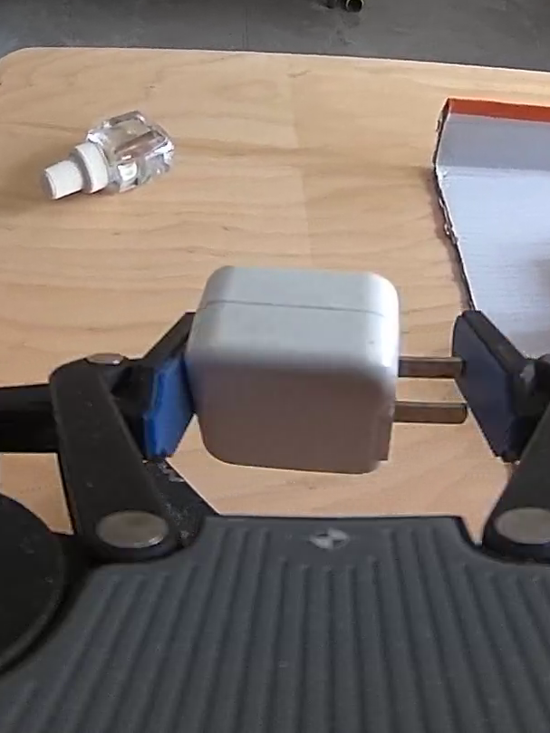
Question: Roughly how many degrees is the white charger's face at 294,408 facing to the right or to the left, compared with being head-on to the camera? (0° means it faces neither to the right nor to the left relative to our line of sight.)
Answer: To the left by 10°

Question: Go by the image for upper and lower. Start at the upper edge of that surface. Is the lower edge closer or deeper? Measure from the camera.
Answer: Deeper

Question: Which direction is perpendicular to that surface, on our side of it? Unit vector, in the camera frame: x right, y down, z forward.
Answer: (-0.13, 0.71, -0.69)

